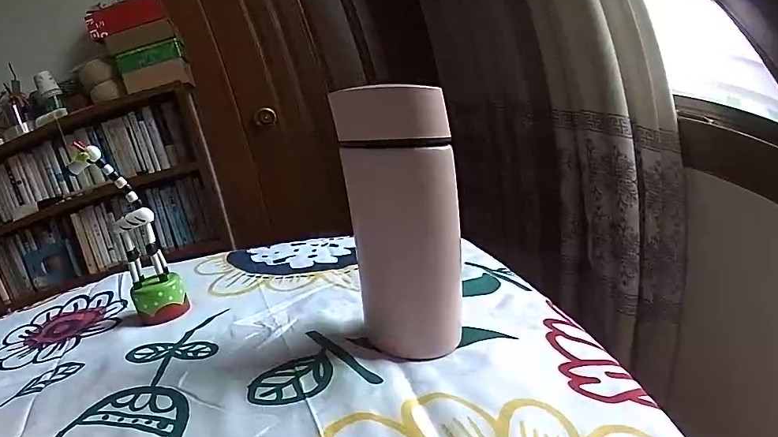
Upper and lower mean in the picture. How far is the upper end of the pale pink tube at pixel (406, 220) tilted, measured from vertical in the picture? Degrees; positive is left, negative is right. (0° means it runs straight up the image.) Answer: 7
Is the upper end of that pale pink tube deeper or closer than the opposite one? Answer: Closer
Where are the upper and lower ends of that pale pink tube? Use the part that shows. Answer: (382, 84) and (416, 359)
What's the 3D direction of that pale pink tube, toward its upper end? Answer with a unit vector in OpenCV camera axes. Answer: x=-0.08, y=-0.97, z=-0.24
